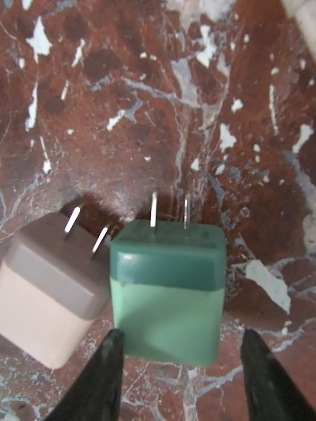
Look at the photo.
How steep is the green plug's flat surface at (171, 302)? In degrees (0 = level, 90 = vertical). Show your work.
Normal (right, down, forward): (-0.19, 0.29, -0.94)
Up: (-0.21, 0.29, -0.93)
Result: 2 deg

